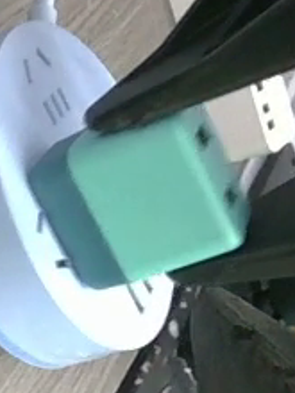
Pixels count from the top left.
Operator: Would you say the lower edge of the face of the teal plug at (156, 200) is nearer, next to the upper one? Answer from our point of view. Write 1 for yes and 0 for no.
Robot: 0
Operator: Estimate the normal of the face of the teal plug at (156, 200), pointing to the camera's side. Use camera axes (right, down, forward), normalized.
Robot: (-0.08, 0.39, -0.92)
